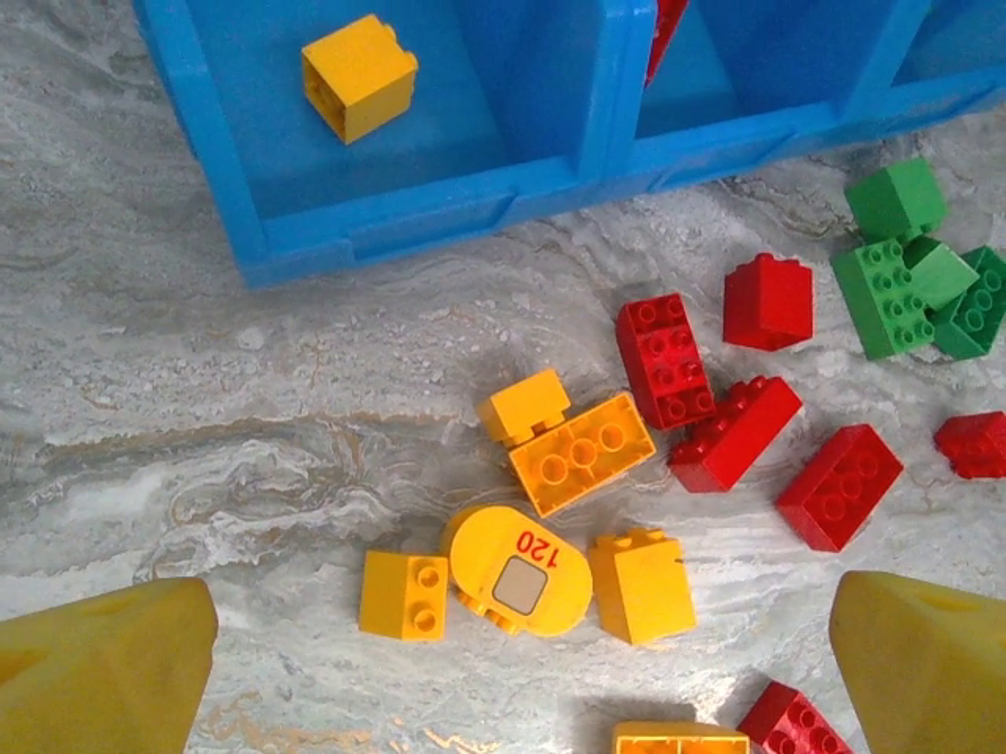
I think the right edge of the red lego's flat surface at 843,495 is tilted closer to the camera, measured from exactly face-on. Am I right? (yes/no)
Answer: no
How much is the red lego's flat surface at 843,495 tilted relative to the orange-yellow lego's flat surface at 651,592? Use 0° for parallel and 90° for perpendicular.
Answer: 7°
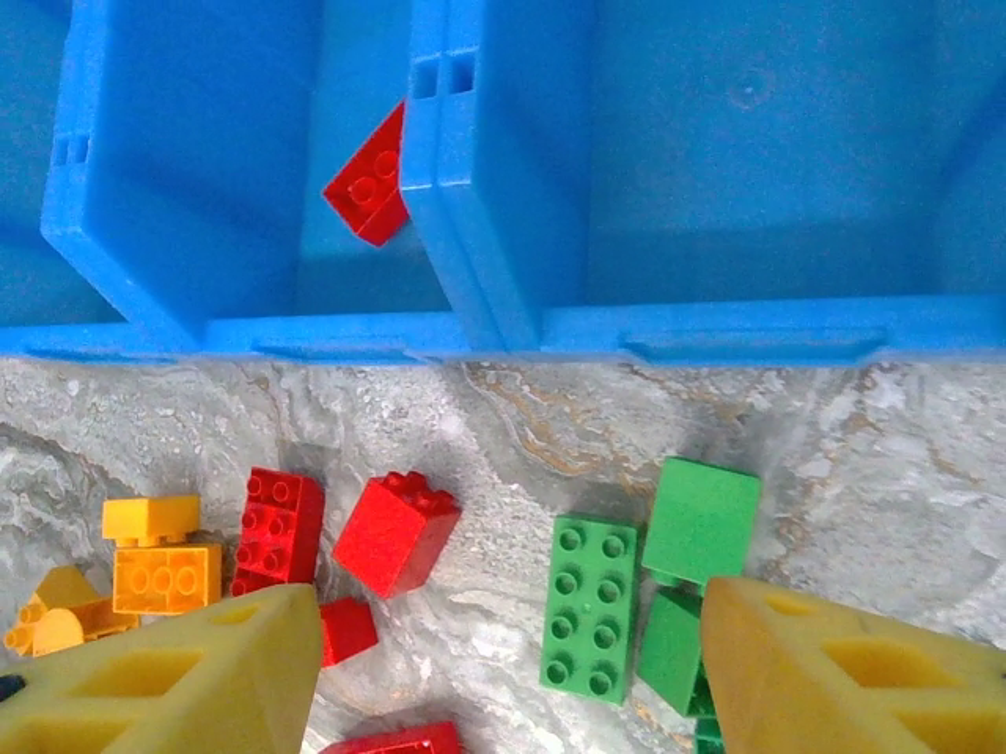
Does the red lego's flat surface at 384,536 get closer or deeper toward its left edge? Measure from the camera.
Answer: deeper
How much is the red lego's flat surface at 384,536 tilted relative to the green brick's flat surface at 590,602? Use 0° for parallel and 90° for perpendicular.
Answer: 0°
